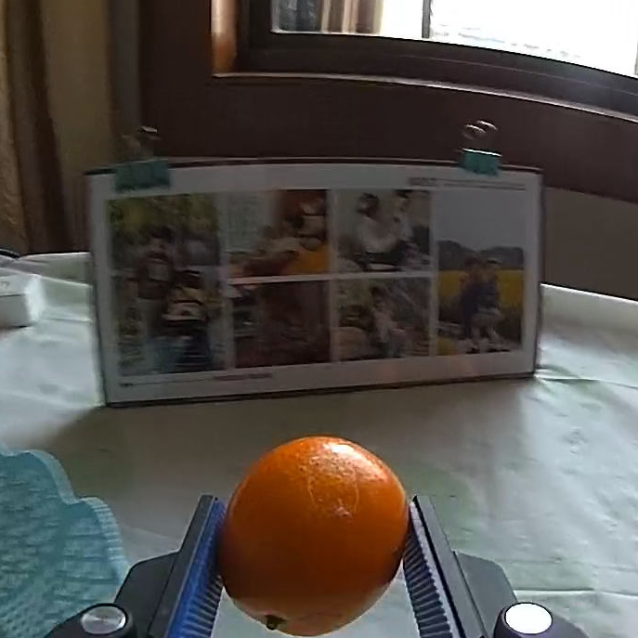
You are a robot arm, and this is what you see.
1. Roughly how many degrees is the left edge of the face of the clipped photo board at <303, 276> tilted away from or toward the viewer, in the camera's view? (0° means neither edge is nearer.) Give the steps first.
Normal (right, down, forward): [0.19, 0.16, -0.97]
Result: 9° toward
